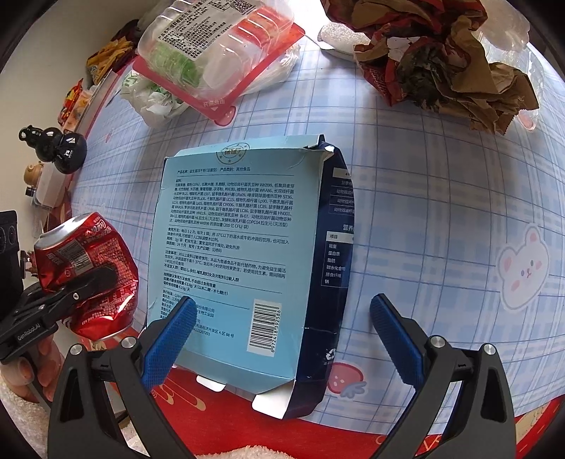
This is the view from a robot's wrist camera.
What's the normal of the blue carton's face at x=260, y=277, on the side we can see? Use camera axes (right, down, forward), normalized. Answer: x=-0.21, y=-0.16, z=-0.97
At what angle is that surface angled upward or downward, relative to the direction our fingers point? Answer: Up by 23°.
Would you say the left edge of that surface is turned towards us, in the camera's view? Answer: No.
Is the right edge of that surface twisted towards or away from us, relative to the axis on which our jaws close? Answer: Towards.
